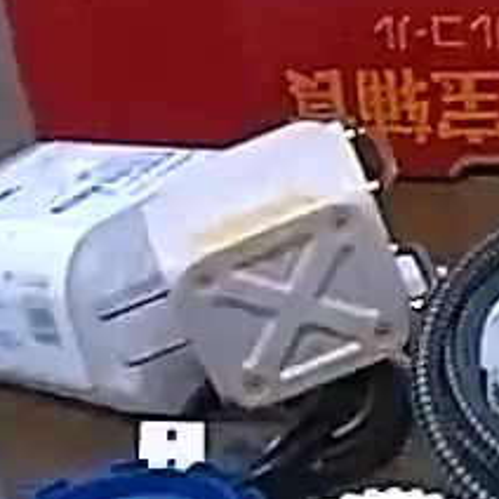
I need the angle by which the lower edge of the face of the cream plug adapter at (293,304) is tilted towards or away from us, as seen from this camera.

32 degrees away

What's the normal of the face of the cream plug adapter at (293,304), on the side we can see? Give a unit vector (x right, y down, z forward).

[0.17, 0.49, -0.85]

